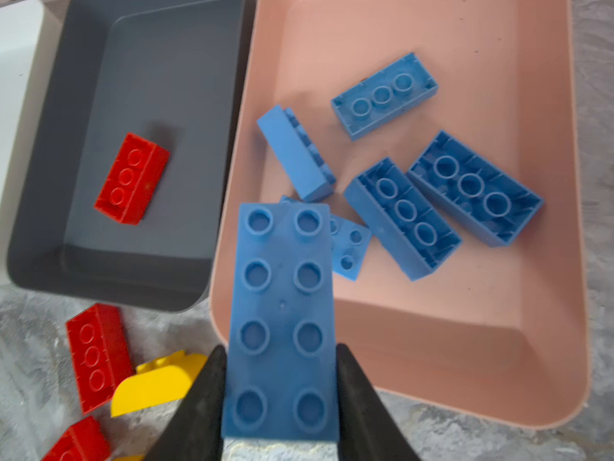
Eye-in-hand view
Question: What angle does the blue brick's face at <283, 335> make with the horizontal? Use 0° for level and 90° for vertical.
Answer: 17°

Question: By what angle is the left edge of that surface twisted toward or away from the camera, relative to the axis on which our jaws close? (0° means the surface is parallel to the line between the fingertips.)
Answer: 1° away from the camera

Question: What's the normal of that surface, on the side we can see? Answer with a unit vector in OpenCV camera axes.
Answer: (0.08, -0.23, -0.97)

